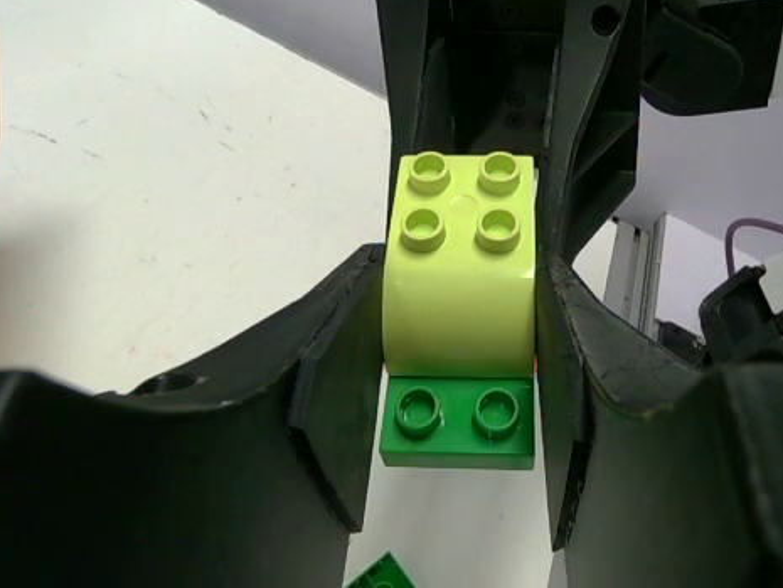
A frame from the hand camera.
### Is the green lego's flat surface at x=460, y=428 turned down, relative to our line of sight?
no

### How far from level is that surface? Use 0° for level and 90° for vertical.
27°

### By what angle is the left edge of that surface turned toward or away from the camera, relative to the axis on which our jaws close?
away from the camera by 1°

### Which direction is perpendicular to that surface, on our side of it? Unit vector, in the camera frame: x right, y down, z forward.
x=-0.14, y=-0.49, z=-0.86

